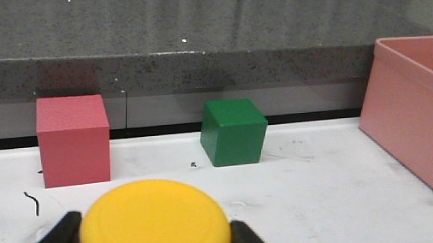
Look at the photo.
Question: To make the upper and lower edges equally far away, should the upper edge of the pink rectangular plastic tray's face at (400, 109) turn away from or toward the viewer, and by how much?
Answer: Turn it 11° away from the viewer

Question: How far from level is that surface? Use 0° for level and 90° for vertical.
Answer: 86°

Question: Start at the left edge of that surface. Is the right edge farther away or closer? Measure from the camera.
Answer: Closer

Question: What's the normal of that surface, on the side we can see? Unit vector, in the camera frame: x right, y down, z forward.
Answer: [-0.94, 0.14, -0.32]

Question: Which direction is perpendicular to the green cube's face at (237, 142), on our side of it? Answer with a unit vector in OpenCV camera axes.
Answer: [0.28, 0.49, -0.83]

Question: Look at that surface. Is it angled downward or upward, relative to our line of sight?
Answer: Downward

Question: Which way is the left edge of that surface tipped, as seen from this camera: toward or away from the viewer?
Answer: Toward the viewer

